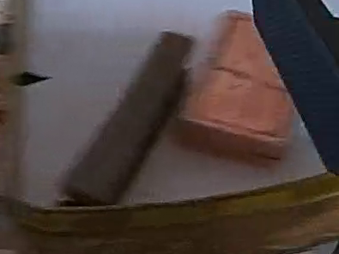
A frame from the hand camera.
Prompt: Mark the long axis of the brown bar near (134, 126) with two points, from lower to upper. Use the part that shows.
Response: (79, 214) and (184, 34)

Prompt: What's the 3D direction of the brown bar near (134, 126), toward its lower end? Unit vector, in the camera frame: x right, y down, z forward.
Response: (-0.32, 0.70, -0.64)

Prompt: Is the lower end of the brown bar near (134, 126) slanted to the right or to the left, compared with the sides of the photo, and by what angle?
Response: To the left by 30 degrees

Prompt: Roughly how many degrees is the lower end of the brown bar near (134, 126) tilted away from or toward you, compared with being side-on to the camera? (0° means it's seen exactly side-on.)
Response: Toward me by 40 degrees

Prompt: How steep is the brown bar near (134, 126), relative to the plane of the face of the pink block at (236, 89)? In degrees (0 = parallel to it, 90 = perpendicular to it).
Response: 3 degrees

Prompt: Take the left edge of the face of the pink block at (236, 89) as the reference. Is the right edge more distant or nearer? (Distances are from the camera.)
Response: More distant

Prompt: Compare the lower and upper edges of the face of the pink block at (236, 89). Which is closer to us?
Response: The lower edge

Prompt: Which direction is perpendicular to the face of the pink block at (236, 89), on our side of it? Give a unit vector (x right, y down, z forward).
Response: (0.14, -0.58, -0.80)

